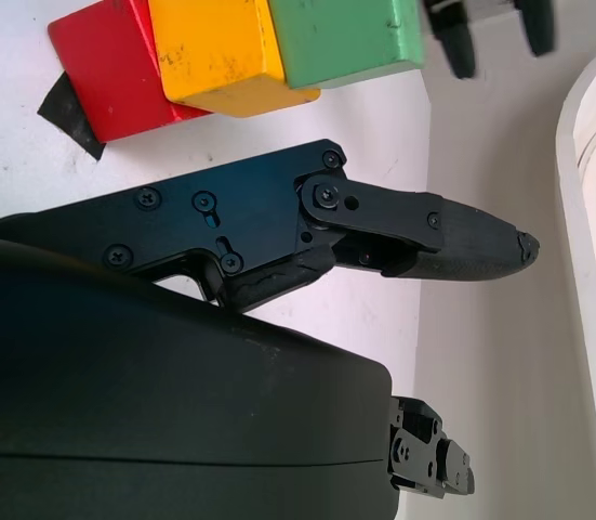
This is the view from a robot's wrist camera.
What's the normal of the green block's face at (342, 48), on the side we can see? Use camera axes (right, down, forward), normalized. [-0.43, 0.35, -0.83]
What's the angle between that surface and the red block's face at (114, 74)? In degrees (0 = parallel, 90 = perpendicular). 4 degrees
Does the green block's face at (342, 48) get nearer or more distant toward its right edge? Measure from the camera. nearer
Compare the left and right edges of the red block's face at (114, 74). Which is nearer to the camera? right
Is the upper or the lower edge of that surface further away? lower
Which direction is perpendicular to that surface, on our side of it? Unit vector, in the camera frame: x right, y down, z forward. [-0.41, 0.41, -0.81]
